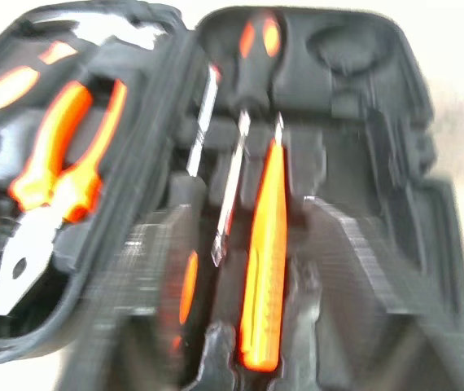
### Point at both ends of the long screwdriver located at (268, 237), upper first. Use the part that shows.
(278, 114) and (258, 370)

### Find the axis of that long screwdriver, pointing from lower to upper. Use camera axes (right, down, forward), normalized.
[0.13, -0.85, 0.52]

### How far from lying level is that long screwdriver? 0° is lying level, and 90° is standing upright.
1 degree

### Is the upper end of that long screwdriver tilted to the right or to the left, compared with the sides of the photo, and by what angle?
right by 5 degrees

